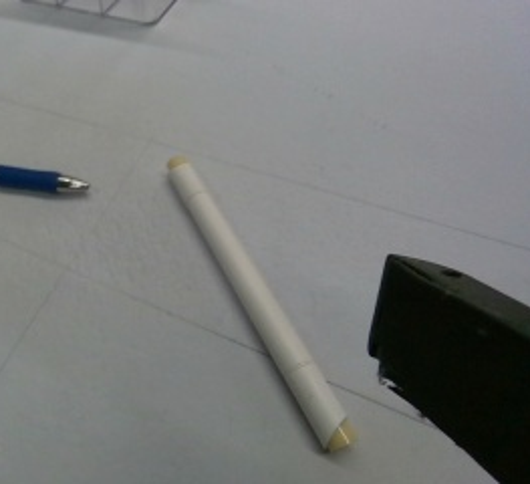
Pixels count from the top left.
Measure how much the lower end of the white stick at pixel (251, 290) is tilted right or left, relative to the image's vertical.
31° right
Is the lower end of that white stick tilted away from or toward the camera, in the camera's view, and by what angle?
21° toward
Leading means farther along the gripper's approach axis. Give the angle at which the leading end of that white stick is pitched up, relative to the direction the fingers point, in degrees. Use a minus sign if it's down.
38
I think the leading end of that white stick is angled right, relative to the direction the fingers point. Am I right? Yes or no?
No
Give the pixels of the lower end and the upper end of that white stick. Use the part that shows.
(343, 447) and (172, 158)
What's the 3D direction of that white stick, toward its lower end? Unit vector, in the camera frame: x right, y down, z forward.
(0.49, 0.78, -0.38)
